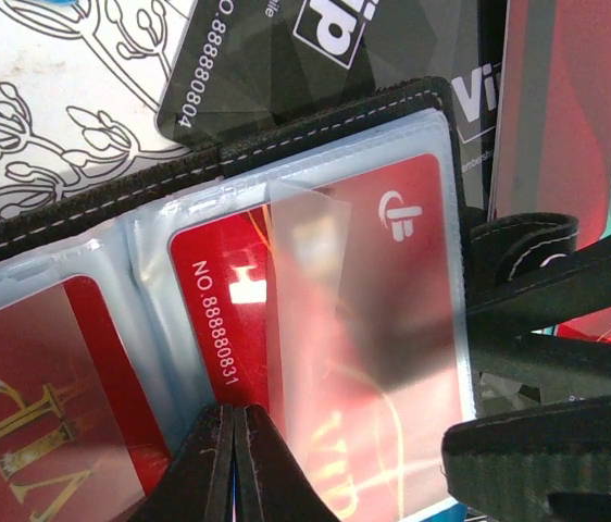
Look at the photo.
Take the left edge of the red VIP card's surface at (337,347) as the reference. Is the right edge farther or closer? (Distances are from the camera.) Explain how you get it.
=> Normal (right, down, forward): [0.44, 0.25, -0.86]
Result: Farther
